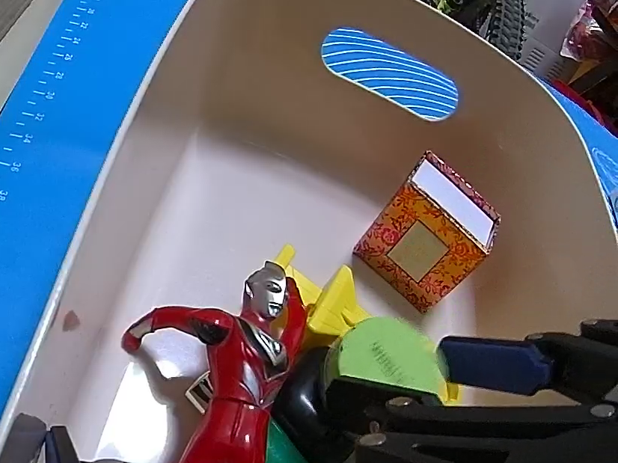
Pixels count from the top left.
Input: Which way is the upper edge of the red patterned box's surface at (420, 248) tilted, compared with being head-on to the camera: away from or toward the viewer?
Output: toward the viewer
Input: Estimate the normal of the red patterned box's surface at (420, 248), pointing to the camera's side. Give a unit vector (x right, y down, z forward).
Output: x=-0.42, y=0.53, z=-0.74
